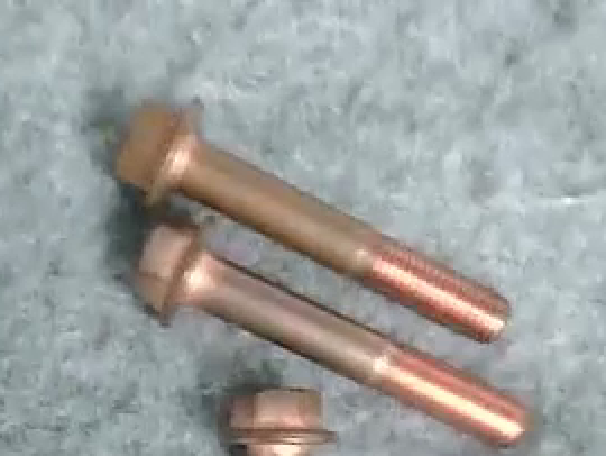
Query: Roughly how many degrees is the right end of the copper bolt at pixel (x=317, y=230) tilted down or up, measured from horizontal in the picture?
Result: 28° down
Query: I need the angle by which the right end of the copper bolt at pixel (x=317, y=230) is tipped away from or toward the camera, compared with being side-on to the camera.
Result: 4° away
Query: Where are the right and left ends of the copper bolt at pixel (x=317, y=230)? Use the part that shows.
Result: (x=503, y=328) and (x=127, y=129)
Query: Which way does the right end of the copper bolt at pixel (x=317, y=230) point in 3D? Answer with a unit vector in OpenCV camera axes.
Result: (0.89, 0.46, 0.06)
